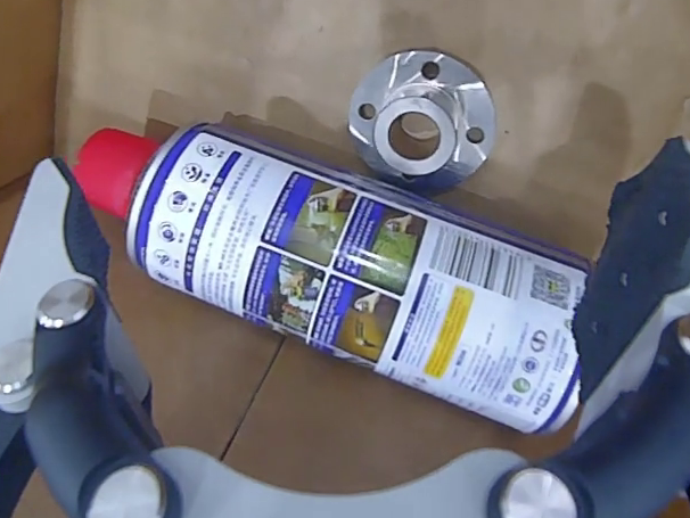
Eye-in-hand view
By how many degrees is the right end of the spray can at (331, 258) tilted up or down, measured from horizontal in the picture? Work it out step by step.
Ends: right (589, 363); left (79, 151)
Result: 23° down.
